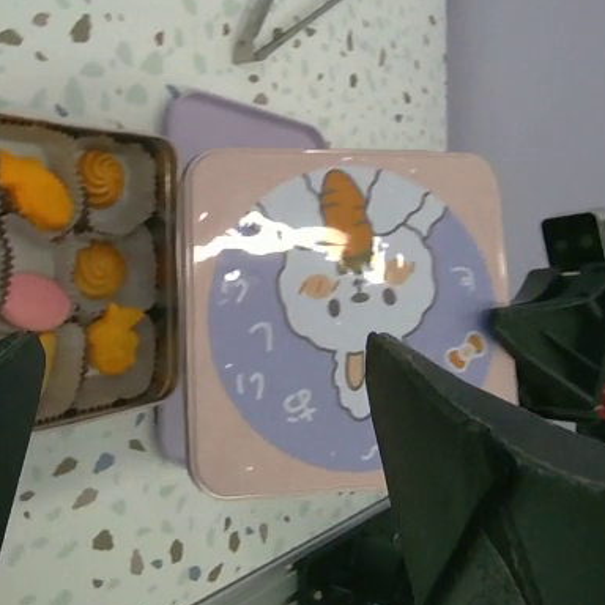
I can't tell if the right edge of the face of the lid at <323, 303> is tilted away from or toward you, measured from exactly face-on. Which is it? away
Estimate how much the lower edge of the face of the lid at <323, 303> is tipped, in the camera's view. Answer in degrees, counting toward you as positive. -1
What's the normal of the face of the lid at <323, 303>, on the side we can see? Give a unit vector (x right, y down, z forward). x=0.31, y=0.02, z=-0.95
